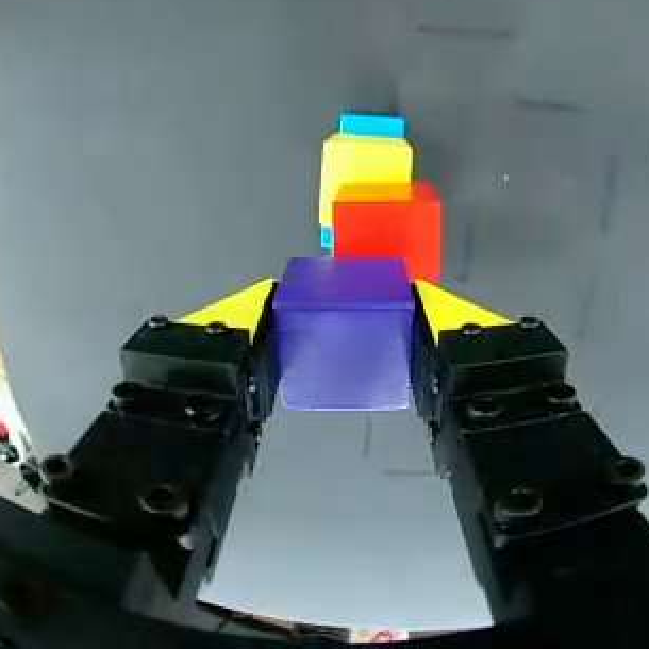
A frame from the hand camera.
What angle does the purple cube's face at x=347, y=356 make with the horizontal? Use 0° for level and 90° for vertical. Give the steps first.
Normal (right, down, forward): [-0.14, 0.56, -0.82]
Up: [-0.16, 0.48, -0.86]
Result: 5°
